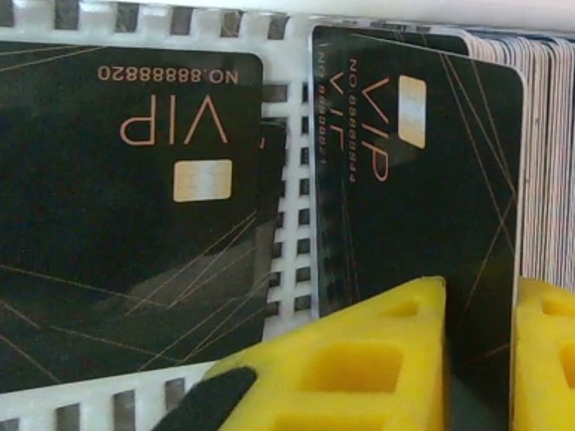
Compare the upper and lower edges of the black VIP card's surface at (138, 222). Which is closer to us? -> upper
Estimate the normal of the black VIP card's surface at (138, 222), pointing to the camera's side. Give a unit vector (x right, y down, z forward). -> (0.26, 0.33, -0.91)
